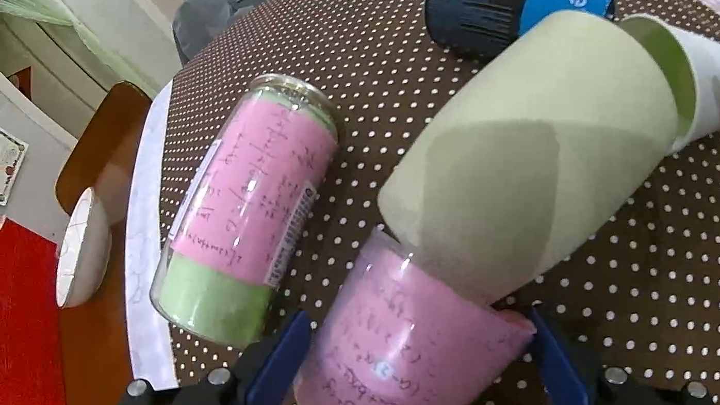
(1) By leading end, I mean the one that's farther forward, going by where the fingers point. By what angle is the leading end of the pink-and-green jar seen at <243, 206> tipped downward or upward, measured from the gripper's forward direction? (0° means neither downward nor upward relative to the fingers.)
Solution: upward by 60 degrees
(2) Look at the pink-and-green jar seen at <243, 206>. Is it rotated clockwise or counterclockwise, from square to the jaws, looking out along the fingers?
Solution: clockwise
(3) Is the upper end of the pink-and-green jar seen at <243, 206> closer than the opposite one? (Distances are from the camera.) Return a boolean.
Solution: false
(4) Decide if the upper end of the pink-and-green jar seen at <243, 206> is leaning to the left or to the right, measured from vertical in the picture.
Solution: to the right
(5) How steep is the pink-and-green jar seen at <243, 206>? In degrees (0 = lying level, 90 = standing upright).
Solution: 2 degrees
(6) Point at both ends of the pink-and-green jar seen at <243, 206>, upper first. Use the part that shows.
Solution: <306, 82> and <201, 338>
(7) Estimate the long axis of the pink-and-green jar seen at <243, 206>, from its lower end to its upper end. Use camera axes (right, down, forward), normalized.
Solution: (0.33, -0.90, 0.27)
